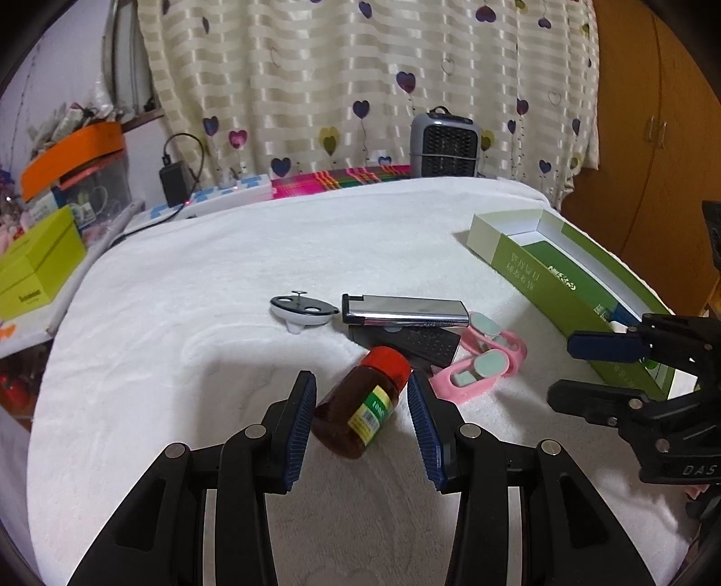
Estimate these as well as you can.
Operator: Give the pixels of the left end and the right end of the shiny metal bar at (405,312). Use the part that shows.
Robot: (341,309) and (470,315)
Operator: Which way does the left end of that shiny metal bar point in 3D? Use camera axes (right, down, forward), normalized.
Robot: [-0.99, -0.05, -0.10]
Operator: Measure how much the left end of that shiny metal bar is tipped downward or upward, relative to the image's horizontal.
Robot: up by 2°
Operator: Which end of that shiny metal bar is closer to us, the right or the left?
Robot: left
